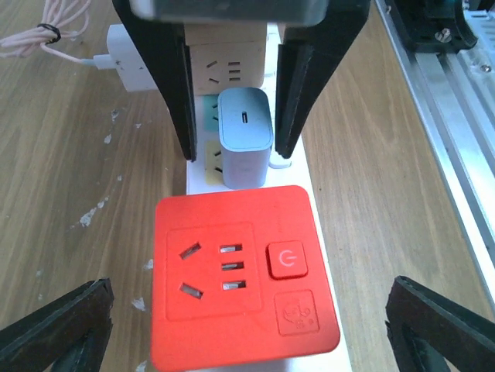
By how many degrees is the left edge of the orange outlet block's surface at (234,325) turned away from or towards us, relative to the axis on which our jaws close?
1° towards
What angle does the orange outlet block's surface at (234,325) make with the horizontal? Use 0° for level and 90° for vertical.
2°
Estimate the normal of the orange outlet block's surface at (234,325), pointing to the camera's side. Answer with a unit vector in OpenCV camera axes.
(0.01, -0.50, -0.87)
